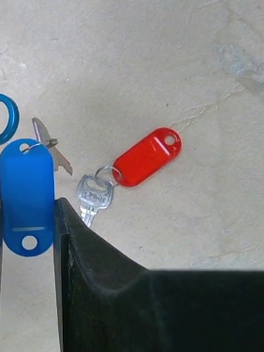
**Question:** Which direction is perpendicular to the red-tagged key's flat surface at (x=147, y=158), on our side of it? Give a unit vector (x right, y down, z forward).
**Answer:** (-0.03, 0.04, -1.00)

